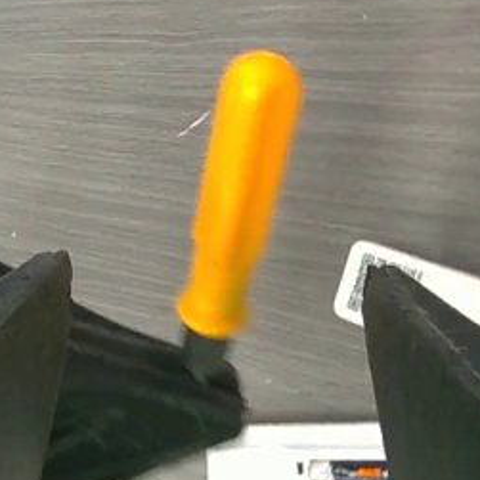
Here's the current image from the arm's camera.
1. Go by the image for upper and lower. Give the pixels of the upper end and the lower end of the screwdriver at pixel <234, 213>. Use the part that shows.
<269, 51> and <198, 378>
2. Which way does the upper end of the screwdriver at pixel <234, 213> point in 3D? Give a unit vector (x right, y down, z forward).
x=0.19, y=-0.84, z=-0.51
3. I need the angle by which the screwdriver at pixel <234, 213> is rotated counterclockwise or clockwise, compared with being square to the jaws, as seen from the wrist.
11 degrees clockwise
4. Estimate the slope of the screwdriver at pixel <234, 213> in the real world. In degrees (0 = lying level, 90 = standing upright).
23 degrees
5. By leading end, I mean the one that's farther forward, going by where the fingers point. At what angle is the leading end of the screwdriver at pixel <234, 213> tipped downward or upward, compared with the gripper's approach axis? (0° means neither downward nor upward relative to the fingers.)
67 degrees upward
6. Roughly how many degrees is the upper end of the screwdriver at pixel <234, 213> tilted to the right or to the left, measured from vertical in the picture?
12 degrees to the right
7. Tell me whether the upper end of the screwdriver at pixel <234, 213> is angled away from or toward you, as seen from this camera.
toward me
